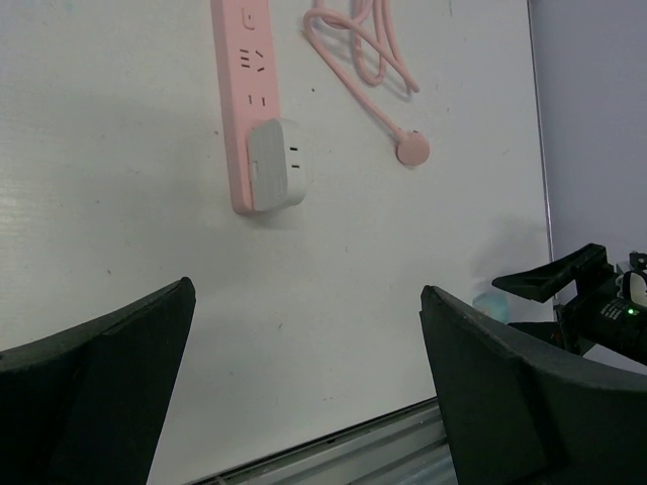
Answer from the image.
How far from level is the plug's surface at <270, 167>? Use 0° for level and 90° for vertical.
88°
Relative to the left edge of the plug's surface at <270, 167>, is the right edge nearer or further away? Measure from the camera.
nearer
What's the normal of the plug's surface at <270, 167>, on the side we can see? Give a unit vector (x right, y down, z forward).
[-0.78, 0.05, -0.62]
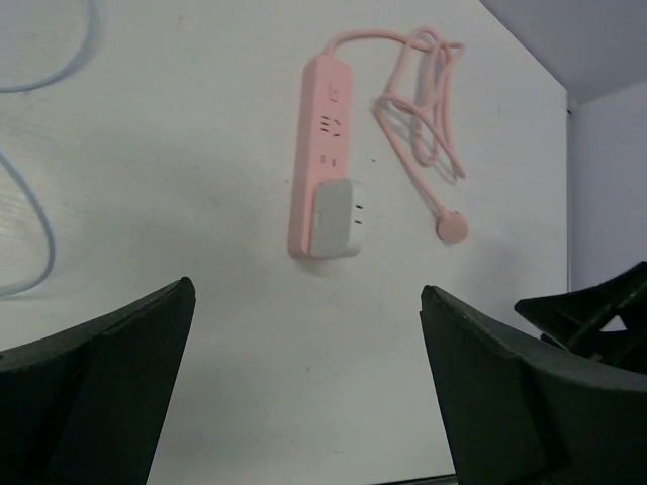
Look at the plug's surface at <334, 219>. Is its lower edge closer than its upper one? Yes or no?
yes
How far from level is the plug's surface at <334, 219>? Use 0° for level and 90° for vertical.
89°
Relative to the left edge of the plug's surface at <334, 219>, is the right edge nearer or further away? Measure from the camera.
nearer
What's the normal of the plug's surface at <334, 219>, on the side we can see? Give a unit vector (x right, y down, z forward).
[-0.79, -0.17, -0.58]
